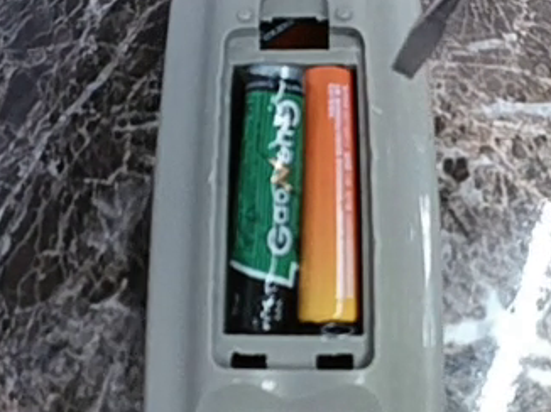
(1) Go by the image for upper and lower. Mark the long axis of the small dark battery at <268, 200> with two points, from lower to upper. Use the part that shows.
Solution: <258, 335> and <278, 65>
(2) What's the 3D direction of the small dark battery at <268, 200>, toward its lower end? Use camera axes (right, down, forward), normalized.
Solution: [-0.07, 0.98, -0.21]
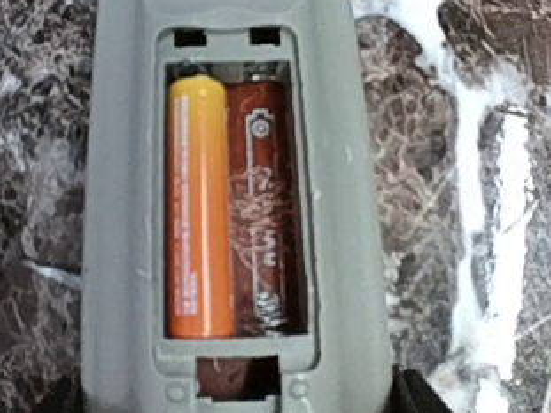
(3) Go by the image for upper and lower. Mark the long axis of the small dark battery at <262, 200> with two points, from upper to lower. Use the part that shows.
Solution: <255, 66> and <267, 334>
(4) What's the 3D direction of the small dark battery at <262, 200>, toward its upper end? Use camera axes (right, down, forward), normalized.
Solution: [-0.05, -0.95, 0.31]
